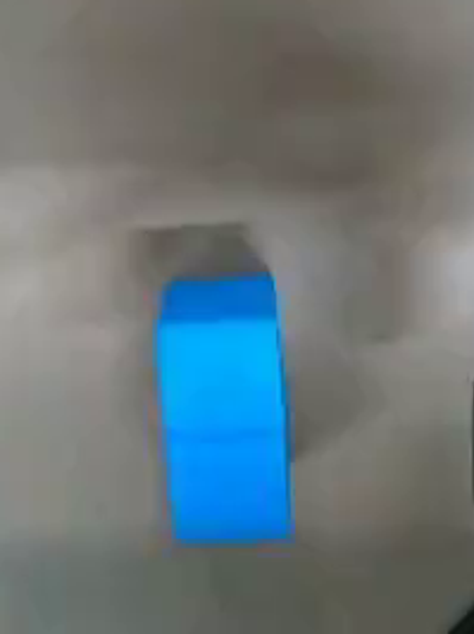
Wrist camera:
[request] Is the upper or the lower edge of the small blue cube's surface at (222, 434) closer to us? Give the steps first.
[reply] Normal (right, down, forward): x=-0.04, y=0.33, z=-0.94
Result: Upper
